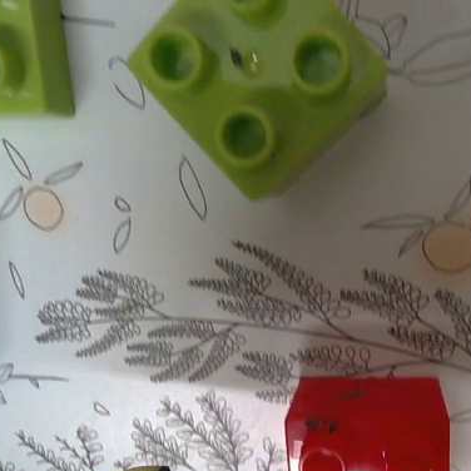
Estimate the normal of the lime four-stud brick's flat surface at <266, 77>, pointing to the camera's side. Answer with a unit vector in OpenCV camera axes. [-0.27, 0.16, -0.95]
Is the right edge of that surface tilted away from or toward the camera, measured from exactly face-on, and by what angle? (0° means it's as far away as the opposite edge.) 12° toward.
